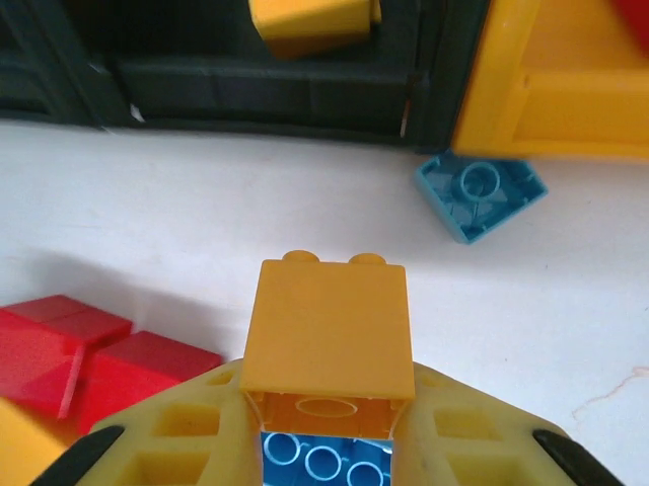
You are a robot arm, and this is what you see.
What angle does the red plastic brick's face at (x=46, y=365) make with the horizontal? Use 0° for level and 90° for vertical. 1 degree.
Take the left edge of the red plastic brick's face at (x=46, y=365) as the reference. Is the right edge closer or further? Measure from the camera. Closer.
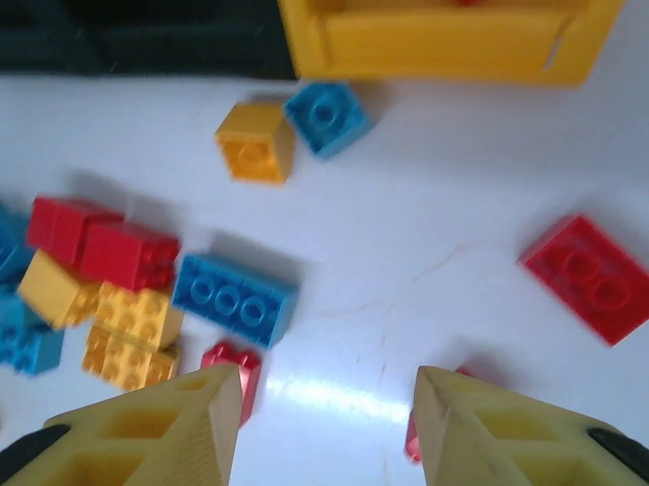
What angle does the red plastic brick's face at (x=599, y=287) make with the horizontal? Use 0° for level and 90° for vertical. 3 degrees.
